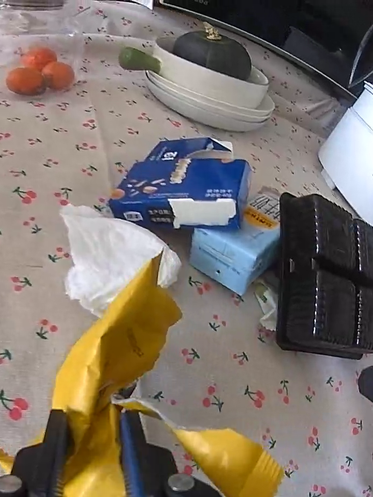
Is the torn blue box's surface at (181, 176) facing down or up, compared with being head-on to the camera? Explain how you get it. Normal (right, down, forward): (-0.19, -0.75, -0.63)
Result: Up
